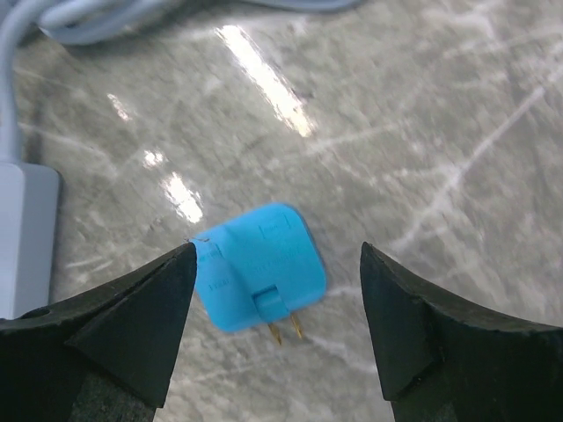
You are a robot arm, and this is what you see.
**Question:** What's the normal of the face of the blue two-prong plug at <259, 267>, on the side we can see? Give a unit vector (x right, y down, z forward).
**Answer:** [-0.09, 0.11, -0.99]

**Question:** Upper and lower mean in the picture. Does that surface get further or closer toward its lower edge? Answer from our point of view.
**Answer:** further

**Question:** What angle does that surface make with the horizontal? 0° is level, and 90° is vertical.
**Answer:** 1 degree

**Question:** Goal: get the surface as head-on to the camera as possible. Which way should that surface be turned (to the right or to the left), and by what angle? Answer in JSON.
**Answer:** {"turn": "right", "degrees": 9}

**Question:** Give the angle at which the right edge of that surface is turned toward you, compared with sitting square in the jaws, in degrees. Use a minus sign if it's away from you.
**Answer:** 3

